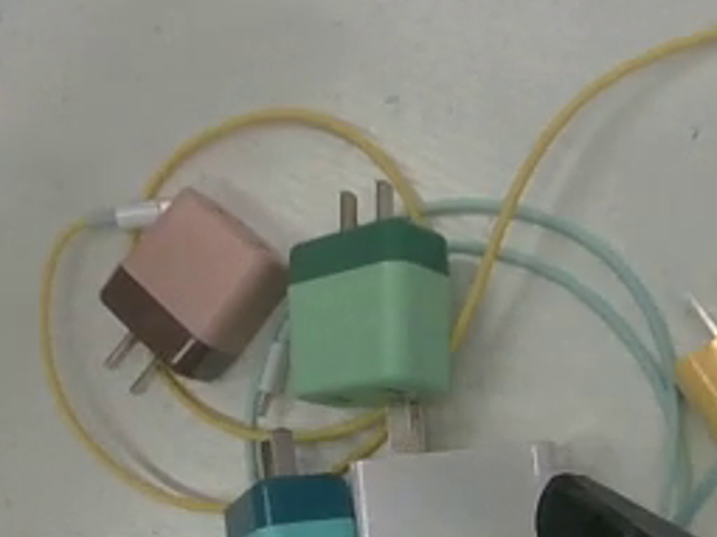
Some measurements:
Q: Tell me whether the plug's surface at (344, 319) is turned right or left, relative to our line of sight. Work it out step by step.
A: Normal (right, down, forward): (-0.61, -0.20, -0.77)
Result: Left
